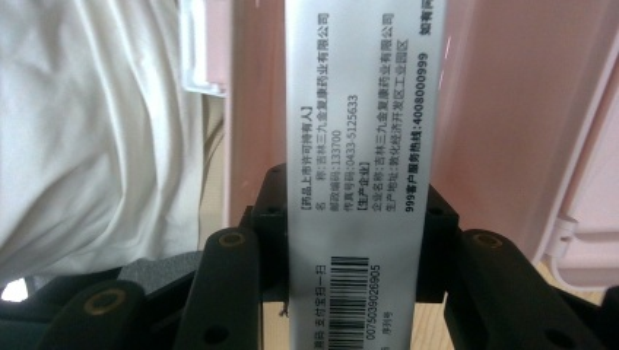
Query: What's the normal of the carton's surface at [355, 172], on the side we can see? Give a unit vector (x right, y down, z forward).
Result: [-0.03, 0.30, -0.95]
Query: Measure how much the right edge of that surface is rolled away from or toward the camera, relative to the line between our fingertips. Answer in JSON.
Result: {"direction": "toward", "degrees": 2}
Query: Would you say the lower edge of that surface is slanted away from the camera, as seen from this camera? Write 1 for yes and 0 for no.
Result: 1
